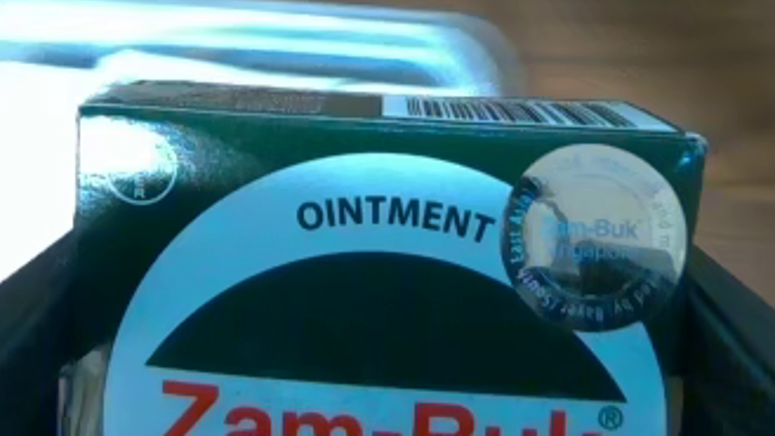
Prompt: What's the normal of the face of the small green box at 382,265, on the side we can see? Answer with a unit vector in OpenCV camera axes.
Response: [-0.01, 0.31, -0.95]

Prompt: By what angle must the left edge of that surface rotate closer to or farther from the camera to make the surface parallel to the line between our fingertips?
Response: Turn it 1° closer to the camera

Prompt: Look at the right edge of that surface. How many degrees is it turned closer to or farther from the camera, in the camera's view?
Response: 1° closer

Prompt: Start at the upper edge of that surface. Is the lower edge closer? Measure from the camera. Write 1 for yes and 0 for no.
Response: 0

